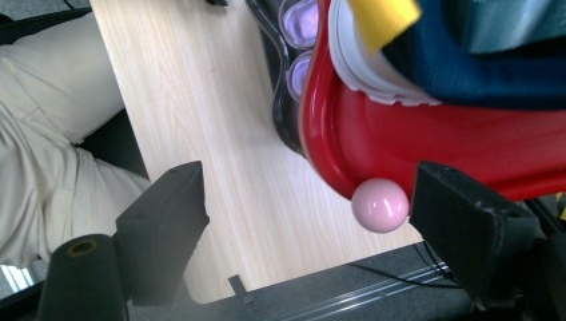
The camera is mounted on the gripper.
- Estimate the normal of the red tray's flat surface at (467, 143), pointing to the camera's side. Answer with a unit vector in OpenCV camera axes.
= [-0.42, 0.26, -0.87]
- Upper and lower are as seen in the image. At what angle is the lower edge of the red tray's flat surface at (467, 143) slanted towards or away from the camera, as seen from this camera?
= away by 12°
